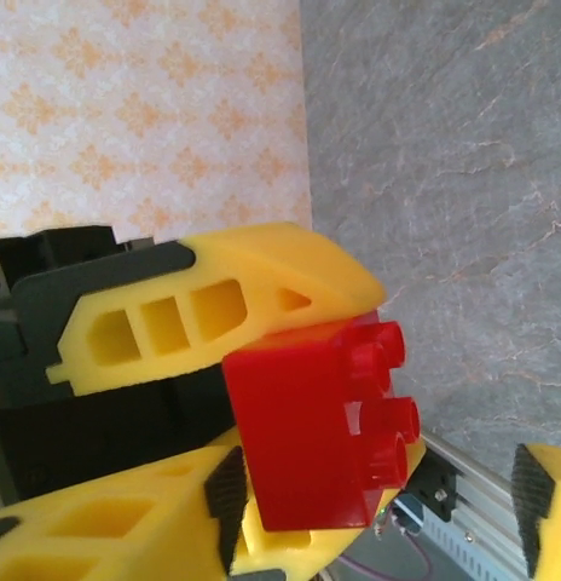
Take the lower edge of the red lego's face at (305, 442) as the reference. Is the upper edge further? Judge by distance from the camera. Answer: nope
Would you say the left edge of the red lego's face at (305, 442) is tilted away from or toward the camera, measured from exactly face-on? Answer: away
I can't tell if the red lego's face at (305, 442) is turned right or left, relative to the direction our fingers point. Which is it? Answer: left
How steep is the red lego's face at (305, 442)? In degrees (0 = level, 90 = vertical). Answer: 43°
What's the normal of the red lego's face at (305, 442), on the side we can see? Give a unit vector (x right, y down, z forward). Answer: (-0.44, 0.20, -0.88)
